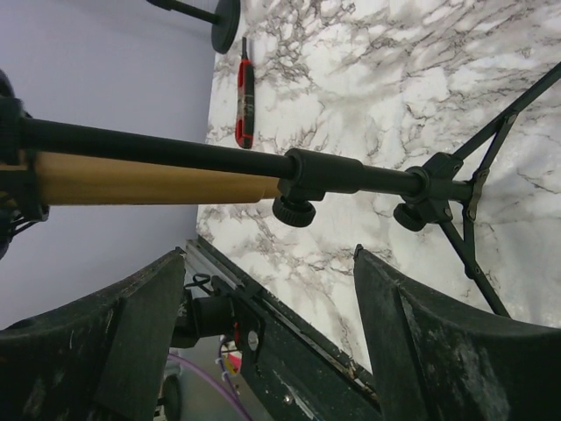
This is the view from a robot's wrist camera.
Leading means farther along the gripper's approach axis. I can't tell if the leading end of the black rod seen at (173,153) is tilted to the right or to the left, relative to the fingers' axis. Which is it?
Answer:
Right
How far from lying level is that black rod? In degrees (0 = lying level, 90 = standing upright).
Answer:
89°
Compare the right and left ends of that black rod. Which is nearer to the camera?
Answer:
Left
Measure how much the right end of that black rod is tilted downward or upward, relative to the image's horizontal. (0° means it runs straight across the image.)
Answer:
7° down
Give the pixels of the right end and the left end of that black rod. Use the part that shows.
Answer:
(295,169) and (20,133)
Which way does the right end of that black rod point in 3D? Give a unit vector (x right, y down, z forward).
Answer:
x=0.85, y=0.05, z=0.52
